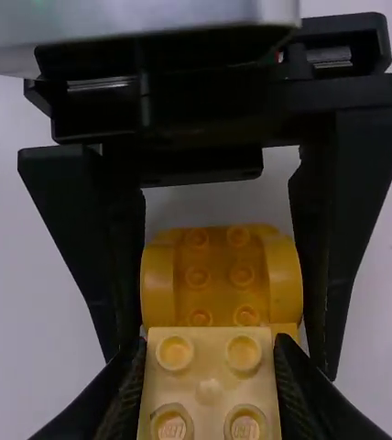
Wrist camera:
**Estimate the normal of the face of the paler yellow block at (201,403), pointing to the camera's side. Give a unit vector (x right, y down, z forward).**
x=-0.05, y=-0.51, z=-0.86

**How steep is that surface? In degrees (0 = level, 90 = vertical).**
3 degrees

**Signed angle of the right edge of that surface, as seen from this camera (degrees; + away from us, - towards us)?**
-2

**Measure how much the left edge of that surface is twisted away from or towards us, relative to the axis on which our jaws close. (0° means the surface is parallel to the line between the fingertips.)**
0 degrees

